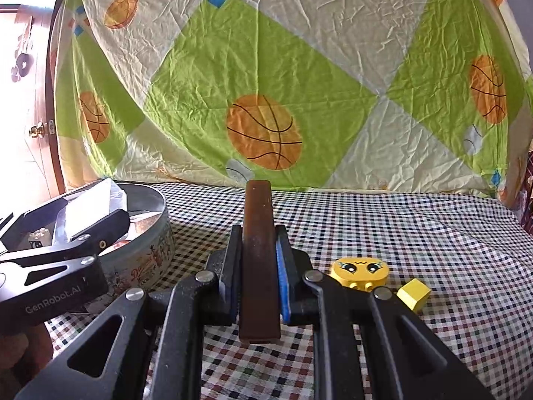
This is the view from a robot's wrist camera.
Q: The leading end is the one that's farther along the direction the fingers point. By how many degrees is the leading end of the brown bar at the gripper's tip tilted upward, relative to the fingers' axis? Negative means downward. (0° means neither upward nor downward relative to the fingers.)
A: 25
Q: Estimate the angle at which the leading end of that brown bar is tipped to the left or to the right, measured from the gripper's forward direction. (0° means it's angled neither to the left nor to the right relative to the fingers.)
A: left by 1°
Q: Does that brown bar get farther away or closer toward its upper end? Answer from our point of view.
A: farther away
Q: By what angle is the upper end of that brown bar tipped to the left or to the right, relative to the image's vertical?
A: left by 2°
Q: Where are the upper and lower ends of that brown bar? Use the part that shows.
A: (257,180) and (261,343)
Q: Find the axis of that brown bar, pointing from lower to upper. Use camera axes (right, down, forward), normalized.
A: (-0.05, -0.73, 0.68)
